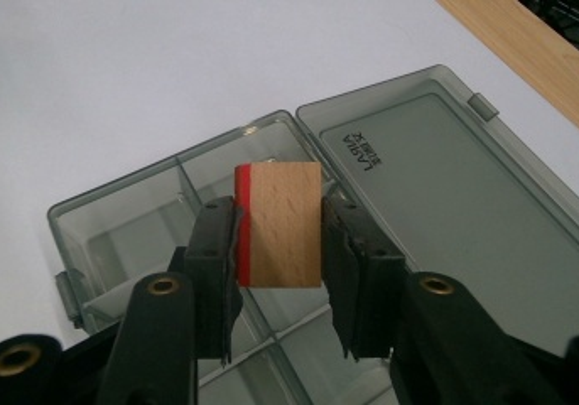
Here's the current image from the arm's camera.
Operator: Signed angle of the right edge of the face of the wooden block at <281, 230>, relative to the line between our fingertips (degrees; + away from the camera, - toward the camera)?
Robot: 0
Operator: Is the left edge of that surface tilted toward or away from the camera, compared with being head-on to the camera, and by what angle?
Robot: 6 degrees toward
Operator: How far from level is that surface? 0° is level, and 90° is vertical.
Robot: 30 degrees
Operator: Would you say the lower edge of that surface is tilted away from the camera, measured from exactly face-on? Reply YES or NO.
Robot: YES
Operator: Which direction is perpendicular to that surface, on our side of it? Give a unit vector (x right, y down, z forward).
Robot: (0.13, 0.08, -0.99)
